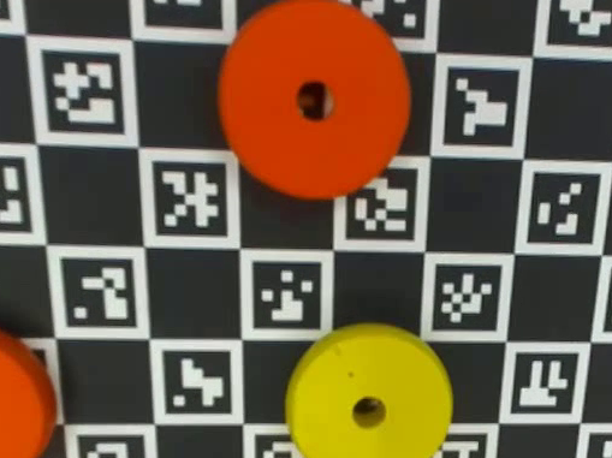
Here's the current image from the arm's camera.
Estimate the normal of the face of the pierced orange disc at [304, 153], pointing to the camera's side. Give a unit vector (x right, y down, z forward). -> [0.01, 0.13, -0.99]
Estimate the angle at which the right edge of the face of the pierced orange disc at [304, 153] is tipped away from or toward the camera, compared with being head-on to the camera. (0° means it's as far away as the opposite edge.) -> 0°
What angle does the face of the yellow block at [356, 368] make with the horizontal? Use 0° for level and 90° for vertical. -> 1°
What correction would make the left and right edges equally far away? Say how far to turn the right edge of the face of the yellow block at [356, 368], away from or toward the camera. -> Turn it toward the camera by 4°
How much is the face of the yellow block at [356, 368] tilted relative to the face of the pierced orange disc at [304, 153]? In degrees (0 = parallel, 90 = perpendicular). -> 1°
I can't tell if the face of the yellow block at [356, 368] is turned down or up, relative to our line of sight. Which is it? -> Down
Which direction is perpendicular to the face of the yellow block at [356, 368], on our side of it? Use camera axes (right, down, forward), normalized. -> [0.02, 0.13, -0.99]
